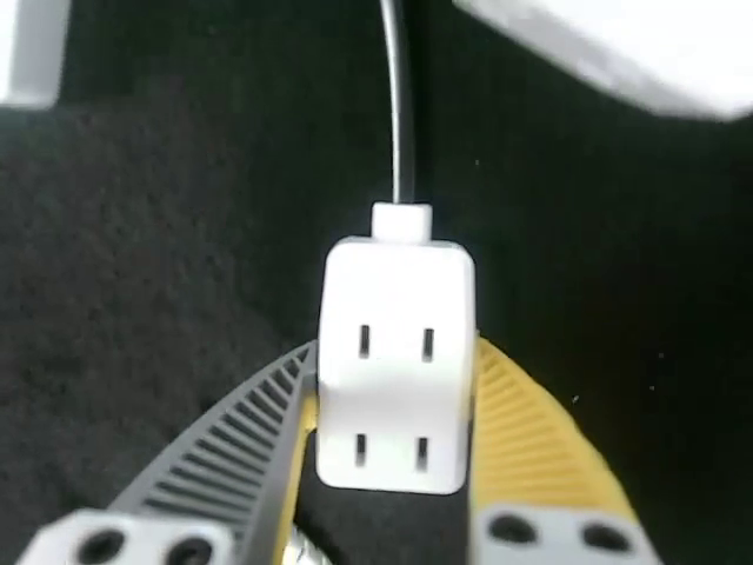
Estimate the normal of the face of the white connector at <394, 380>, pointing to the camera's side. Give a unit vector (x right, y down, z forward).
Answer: x=0.02, y=0.20, z=-0.98
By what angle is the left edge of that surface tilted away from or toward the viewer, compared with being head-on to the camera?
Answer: toward by 3 degrees
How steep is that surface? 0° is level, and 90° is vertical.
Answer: 8 degrees
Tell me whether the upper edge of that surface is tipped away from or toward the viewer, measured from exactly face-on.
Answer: toward
